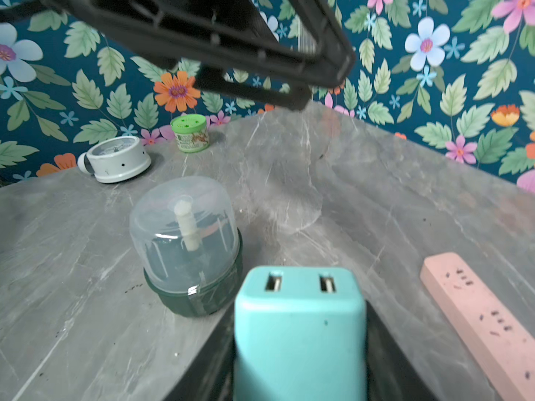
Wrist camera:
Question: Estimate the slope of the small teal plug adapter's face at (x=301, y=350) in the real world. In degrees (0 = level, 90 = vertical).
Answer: 55°

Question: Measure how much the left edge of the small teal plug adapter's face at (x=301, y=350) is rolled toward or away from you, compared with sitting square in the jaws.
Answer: 0°

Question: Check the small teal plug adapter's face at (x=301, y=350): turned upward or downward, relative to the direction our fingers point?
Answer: Up

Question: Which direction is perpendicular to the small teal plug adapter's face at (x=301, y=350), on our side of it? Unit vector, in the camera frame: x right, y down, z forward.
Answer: [-0.11, 0.07, -0.99]

